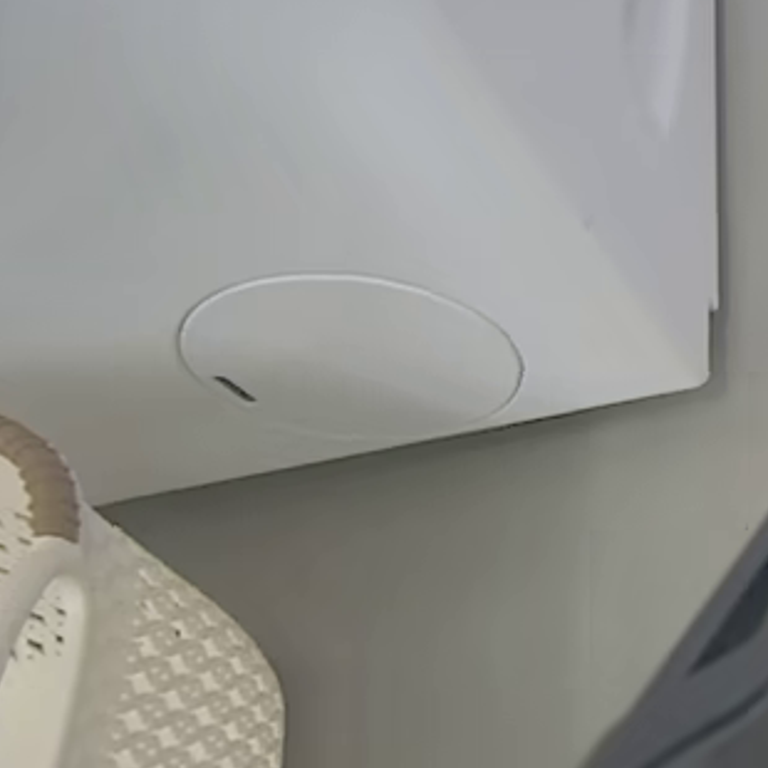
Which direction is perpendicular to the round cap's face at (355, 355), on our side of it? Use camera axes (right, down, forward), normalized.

x=-0.09, y=0.86, z=-0.50

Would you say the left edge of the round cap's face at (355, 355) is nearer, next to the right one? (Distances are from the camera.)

Nope.

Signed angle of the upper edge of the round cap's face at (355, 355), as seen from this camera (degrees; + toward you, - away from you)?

59

